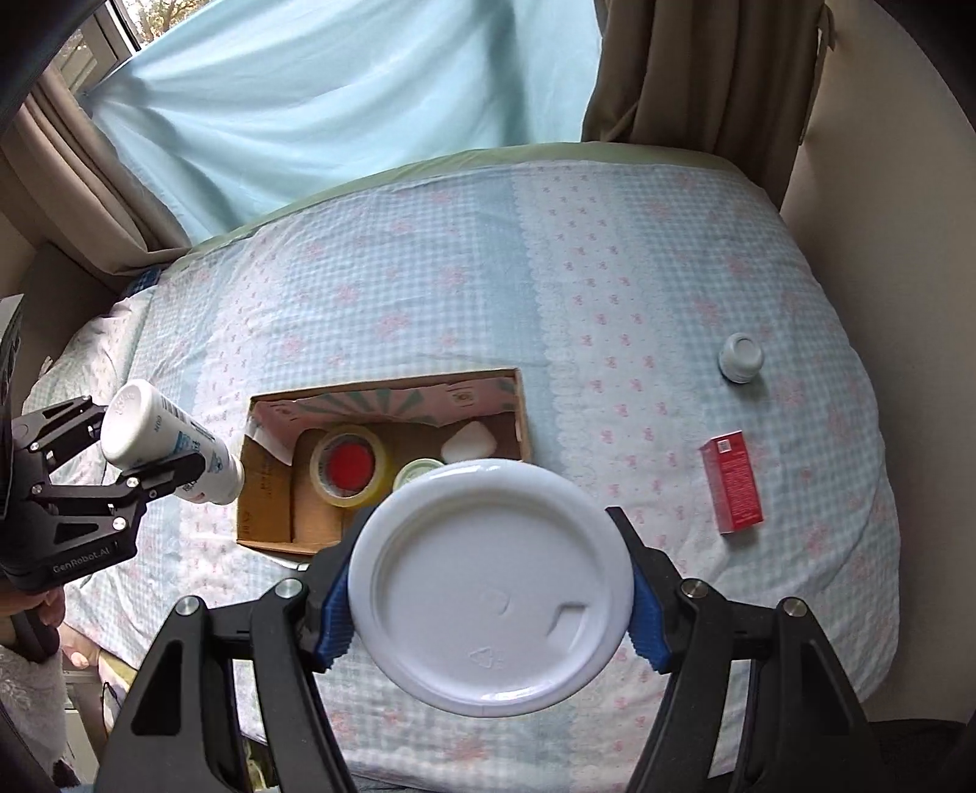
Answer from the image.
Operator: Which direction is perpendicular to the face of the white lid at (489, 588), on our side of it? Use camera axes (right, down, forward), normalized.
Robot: x=-0.06, y=-0.23, z=-0.97
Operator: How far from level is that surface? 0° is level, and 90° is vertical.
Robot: 10 deg.
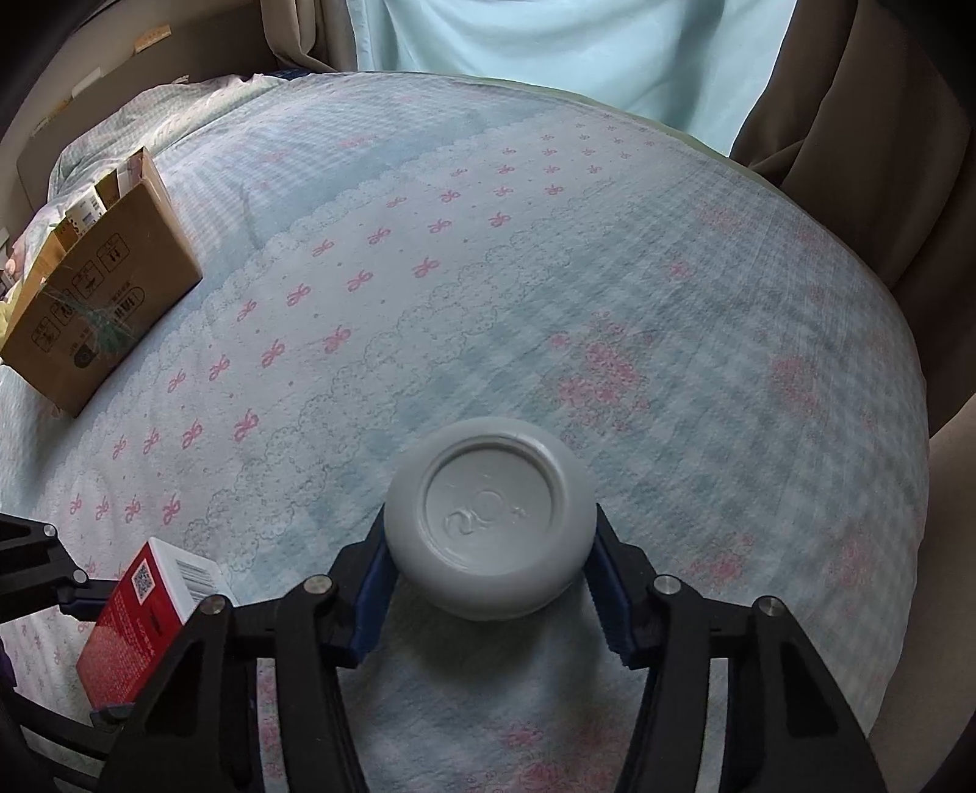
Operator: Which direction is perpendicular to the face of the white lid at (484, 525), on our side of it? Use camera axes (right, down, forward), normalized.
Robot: x=-0.03, y=-0.50, z=-0.87
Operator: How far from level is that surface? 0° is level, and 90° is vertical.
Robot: 1 deg.
